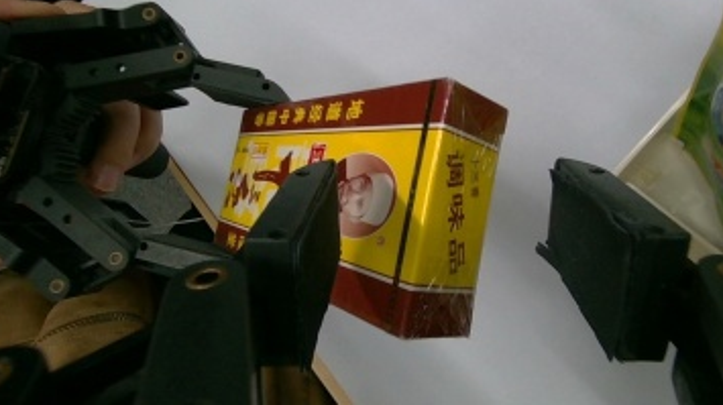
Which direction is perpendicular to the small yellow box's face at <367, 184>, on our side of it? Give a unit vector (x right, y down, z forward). x=-0.75, y=-0.10, z=-0.65
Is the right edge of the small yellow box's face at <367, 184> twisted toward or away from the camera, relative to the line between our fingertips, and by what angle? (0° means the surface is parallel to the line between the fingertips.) 43° toward.
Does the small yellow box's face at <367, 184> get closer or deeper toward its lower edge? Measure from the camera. Closer.
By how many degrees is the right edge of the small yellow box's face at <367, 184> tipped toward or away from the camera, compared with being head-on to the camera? 49° toward.
